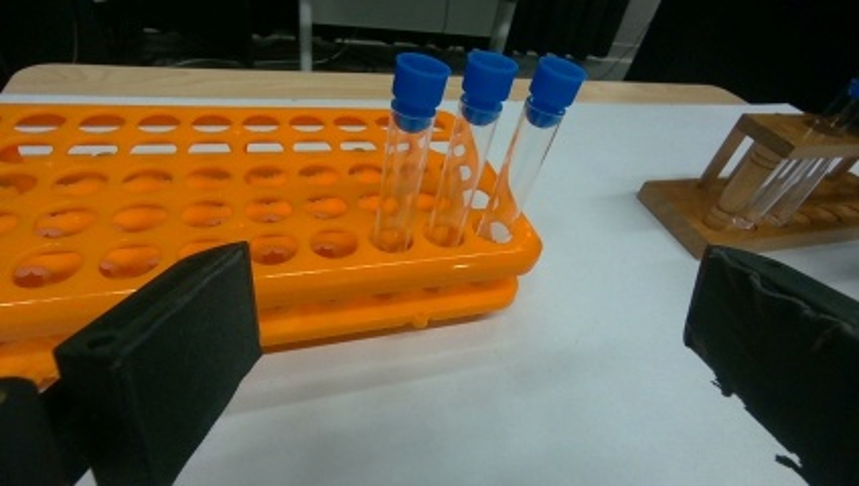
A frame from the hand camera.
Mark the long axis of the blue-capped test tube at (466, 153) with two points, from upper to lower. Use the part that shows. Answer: (495, 53) and (440, 245)
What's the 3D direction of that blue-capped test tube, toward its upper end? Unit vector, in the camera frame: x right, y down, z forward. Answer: x=0.19, y=-0.73, z=-0.66
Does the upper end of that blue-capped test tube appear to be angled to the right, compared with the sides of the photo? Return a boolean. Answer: true
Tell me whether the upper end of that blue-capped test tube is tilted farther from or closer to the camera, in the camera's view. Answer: closer
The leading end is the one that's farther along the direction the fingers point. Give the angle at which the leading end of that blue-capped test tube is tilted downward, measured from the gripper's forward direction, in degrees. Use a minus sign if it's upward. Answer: 65
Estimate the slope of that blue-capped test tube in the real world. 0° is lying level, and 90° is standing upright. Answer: 89 degrees
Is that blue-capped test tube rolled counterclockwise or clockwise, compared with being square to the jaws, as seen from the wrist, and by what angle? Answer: 12 degrees CW
